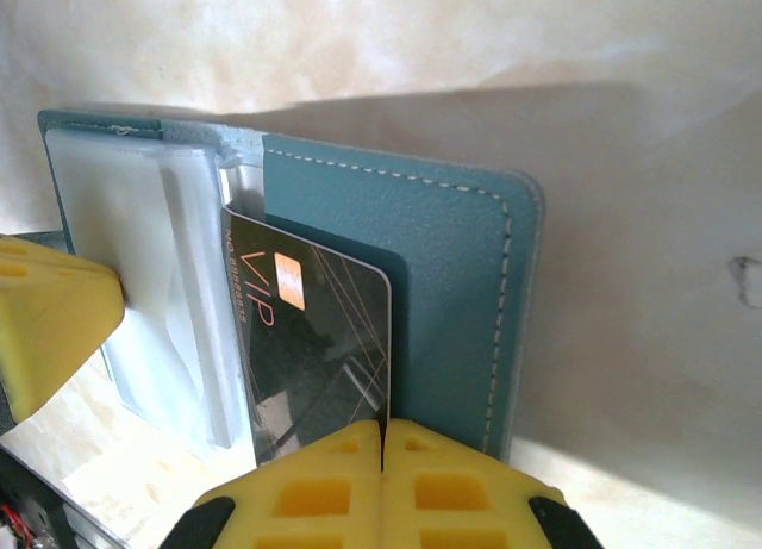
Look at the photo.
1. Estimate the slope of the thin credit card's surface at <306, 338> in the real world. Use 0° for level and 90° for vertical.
9°
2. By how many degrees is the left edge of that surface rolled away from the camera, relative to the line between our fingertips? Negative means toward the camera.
39
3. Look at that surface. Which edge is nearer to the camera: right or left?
right
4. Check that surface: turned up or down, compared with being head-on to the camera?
down
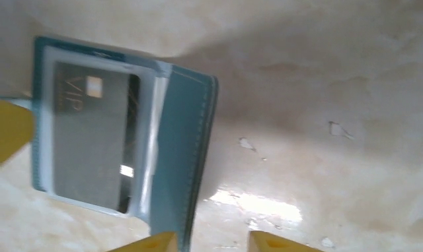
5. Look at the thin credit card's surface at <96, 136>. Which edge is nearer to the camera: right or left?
right
